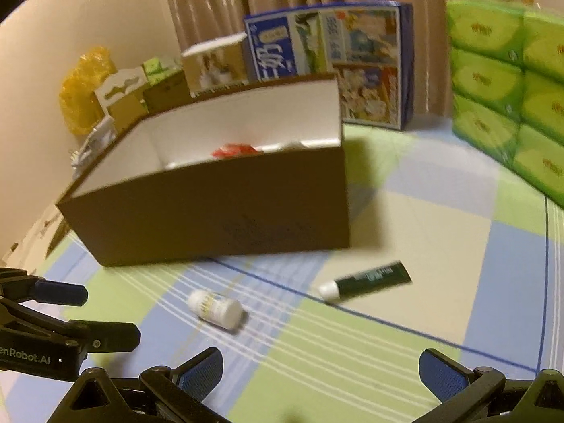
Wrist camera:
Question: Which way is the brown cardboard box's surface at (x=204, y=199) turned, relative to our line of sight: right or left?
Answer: left

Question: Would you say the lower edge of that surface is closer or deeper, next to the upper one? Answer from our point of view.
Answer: deeper

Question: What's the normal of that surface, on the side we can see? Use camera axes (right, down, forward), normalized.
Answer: [-0.12, 0.65, -0.75]

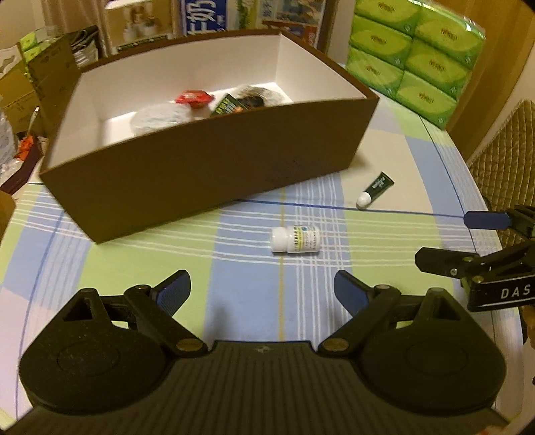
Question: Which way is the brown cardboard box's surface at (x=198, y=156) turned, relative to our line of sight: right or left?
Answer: right

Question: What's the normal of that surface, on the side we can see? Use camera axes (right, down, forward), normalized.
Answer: [0.39, 0.80, -0.45]

